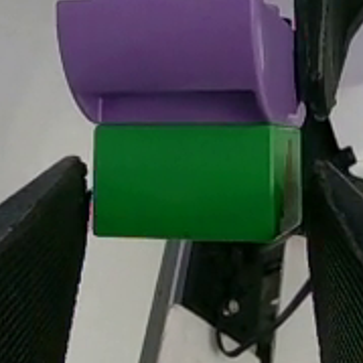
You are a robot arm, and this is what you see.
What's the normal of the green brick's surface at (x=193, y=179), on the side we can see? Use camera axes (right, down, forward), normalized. x=-0.20, y=0.08, z=-0.98
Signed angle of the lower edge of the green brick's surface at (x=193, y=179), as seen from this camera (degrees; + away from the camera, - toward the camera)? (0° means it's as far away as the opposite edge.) 4
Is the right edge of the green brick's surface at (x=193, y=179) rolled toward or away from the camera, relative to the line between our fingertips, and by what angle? Toward by 8 deg.
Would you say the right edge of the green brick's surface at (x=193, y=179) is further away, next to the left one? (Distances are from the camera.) Nope.
